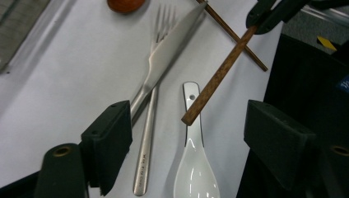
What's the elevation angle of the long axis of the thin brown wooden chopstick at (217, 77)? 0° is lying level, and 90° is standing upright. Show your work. Ends: upper (255, 25); lower (185, 123)
Axis, lower to upper (right, down, forward): x=0.58, y=-0.72, z=0.38
Up: x=0.11, y=-0.21, z=-0.97
Result: 9 degrees
